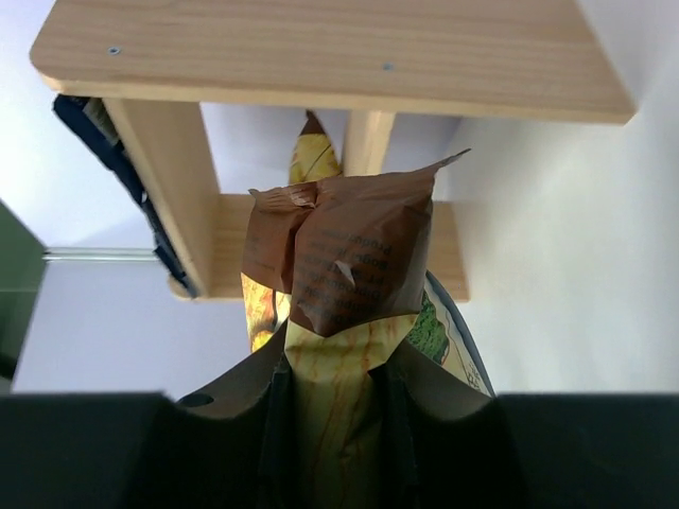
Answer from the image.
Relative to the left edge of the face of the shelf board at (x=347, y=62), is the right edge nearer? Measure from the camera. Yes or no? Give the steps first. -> Normal (right, down, forward): x=0.10, y=-0.48, z=-0.87
Result: no
